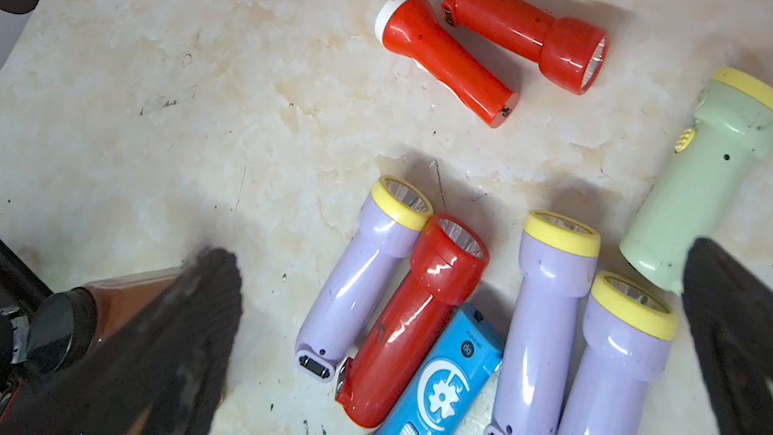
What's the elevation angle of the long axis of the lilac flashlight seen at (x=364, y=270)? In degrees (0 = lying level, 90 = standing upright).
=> 6°
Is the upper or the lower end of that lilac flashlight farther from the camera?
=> lower
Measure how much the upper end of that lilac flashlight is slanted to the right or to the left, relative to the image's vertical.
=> 30° right
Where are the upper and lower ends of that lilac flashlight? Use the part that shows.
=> (x=412, y=186) and (x=305, y=371)
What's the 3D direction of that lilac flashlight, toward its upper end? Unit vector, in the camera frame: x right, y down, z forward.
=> (0.49, -0.77, -0.40)
